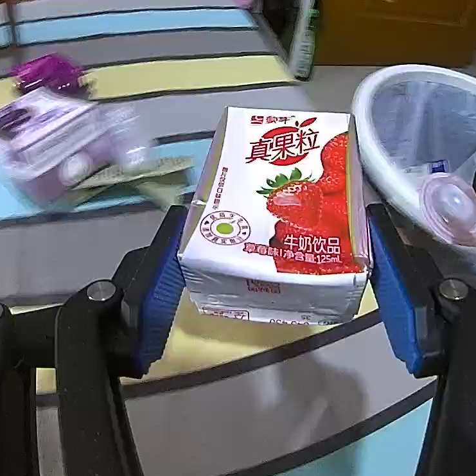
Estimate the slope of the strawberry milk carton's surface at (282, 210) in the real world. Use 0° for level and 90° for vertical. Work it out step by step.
Normal (right, down, forward): (-0.06, -0.56, -0.82)
Up: (0.10, -0.54, -0.83)
Result: 9°.

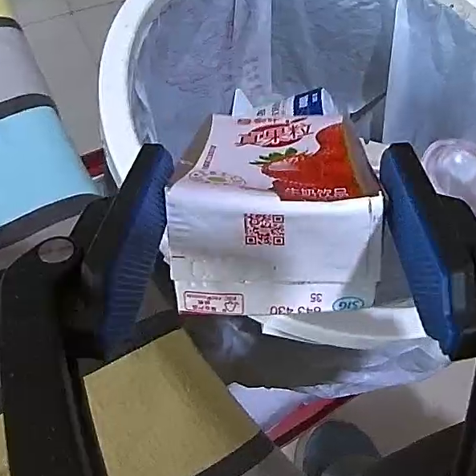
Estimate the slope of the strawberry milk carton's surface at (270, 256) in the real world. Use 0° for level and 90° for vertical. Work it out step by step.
Normal (right, down, forward): (-0.12, 0.63, -0.76)
Up: (0.20, -0.40, -0.89)
Result: 66°.

